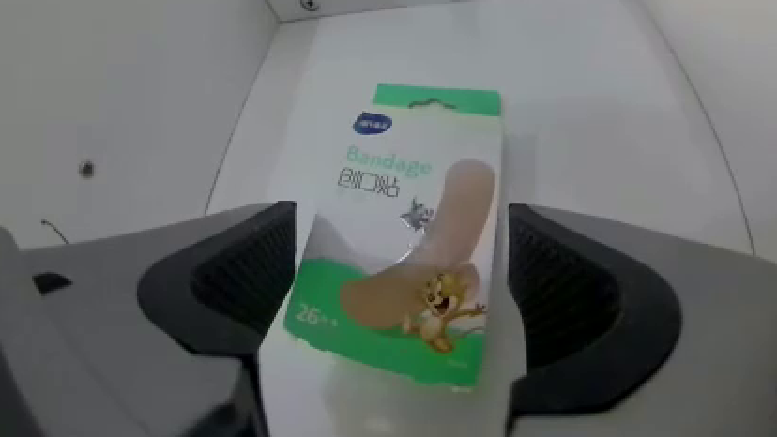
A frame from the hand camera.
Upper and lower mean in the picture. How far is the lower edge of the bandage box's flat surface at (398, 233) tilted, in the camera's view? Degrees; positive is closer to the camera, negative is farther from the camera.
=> 5
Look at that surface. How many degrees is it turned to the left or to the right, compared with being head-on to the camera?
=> 10 deg to the left
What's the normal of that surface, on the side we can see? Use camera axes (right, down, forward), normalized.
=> [-0.21, -0.14, -0.97]
